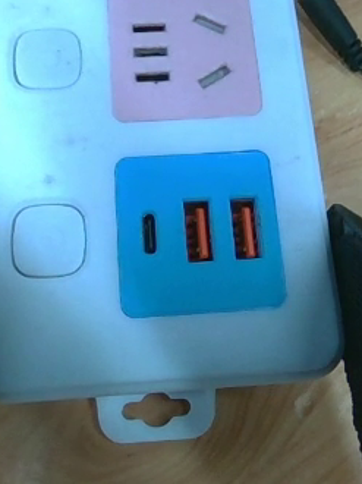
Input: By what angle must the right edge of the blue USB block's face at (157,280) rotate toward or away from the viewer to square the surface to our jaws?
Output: Turn it toward the viewer by 2°
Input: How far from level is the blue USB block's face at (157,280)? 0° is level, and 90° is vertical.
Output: 0°
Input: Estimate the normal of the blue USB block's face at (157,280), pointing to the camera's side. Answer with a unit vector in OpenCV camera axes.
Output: [0.06, -0.18, -0.98]
